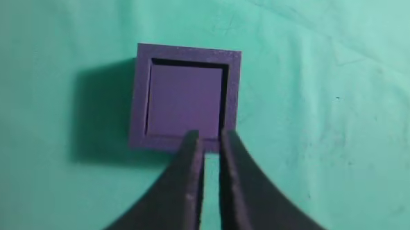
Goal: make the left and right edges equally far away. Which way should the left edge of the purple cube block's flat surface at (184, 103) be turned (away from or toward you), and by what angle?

Turn it toward me by 6°.

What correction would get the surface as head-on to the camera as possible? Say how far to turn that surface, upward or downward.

Turn it up by 4°.

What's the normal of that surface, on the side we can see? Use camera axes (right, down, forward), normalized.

(-0.05, 0.10, -0.99)

